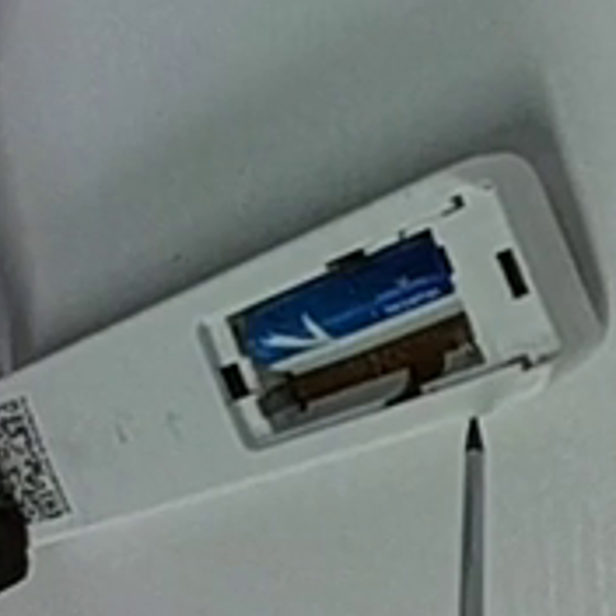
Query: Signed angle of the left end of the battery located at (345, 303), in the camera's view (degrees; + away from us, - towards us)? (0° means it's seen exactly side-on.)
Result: 33
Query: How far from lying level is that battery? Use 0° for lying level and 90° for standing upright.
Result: 4°
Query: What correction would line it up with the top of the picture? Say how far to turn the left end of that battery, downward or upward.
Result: turn it 22° up
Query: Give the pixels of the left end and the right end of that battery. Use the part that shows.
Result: (240, 346) and (449, 260)
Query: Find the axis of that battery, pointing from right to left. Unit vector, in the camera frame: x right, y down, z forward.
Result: x=-0.76, y=0.32, z=0.56
